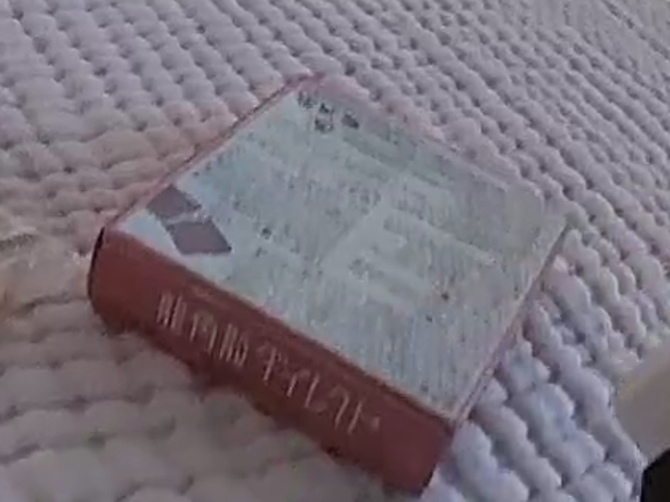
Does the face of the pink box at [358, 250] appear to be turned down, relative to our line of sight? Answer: nope
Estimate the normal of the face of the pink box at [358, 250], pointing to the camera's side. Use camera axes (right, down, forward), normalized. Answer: [0.29, -0.73, -0.62]
